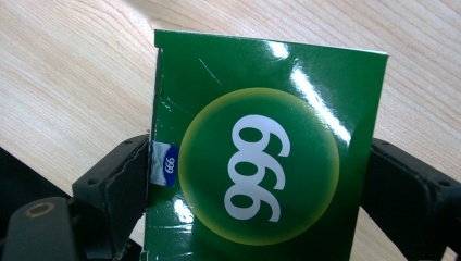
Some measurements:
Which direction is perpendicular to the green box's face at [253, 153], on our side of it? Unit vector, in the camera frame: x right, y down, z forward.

[-0.05, 0.13, -0.99]

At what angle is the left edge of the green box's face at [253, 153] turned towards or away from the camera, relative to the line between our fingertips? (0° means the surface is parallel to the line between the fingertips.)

3° away.

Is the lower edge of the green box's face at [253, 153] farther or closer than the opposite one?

Farther.

